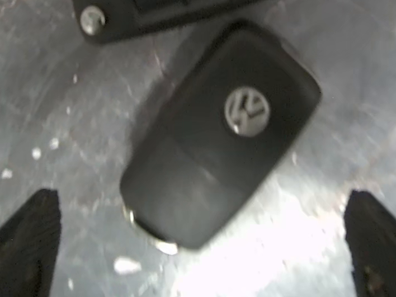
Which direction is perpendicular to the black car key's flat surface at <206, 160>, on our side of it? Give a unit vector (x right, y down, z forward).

x=-0.13, y=0.50, z=-0.86

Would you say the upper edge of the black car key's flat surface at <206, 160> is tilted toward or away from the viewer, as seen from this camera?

Toward.

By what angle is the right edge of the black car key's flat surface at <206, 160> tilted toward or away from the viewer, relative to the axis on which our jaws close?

Toward by 6 degrees.

